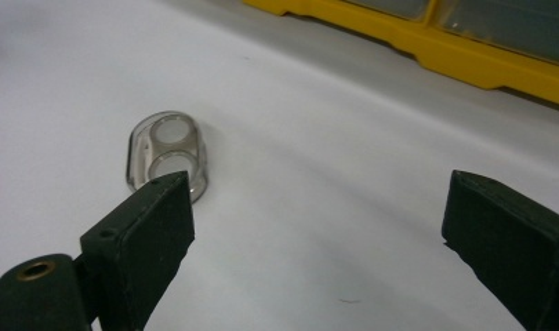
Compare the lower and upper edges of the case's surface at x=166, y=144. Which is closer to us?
The lower edge
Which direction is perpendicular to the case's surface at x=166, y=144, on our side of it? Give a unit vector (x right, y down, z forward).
(-0.02, -0.58, -0.82)
